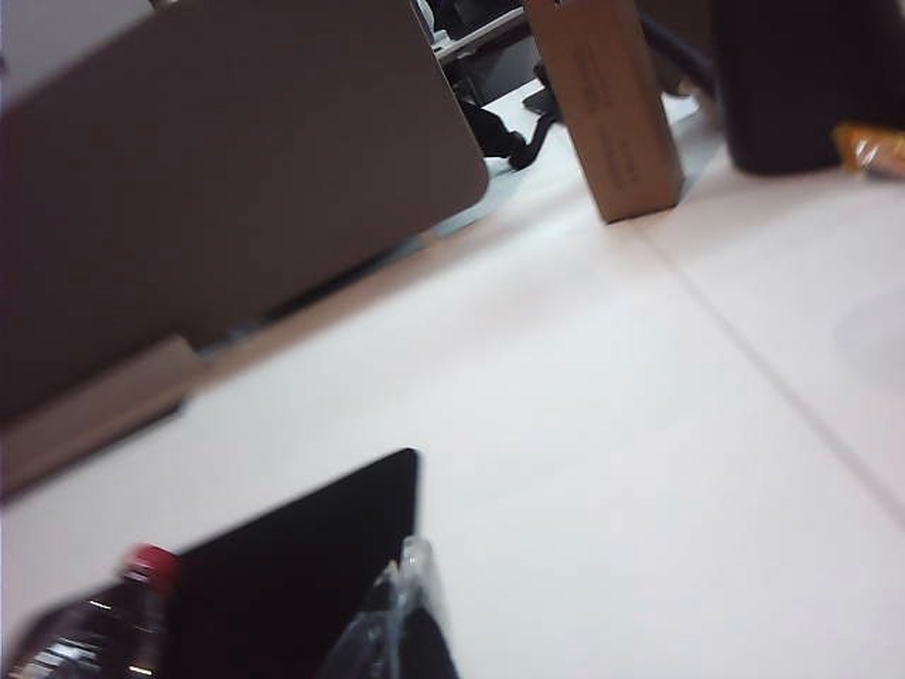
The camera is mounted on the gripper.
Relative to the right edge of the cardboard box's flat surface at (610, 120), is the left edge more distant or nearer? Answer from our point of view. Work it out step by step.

Normal (right, down, forward): x=-0.39, y=0.58, z=-0.72
Result: More distant.

